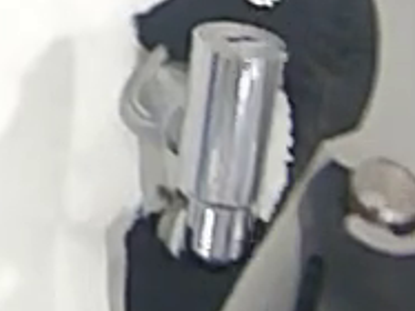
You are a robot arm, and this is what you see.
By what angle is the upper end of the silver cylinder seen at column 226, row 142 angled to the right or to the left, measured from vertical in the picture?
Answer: 9° right
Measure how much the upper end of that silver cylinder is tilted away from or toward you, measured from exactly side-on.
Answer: 16° toward
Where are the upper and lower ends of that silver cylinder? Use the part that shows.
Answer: column 244, row 25 and column 207, row 263
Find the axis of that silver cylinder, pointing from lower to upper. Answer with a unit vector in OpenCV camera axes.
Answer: x=0.18, y=-0.94, z=-0.29
